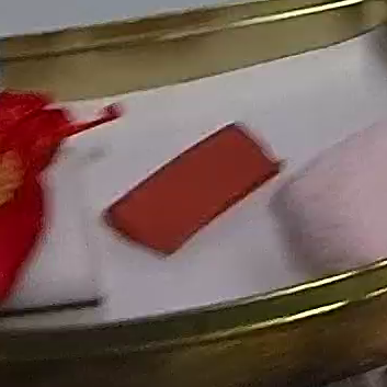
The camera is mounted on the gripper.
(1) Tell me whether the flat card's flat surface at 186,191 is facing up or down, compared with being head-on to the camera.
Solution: Up
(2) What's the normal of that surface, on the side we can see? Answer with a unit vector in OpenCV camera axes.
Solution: [0.02, -0.57, -0.82]
